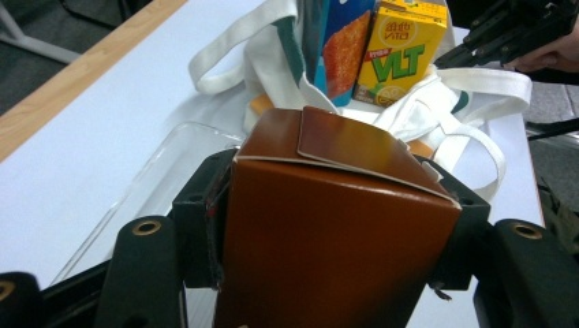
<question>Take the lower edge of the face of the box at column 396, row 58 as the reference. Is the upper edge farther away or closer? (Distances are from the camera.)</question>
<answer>Closer</answer>
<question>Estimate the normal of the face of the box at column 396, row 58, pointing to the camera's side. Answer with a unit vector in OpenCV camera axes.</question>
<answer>(-0.29, 0.75, -0.60)</answer>
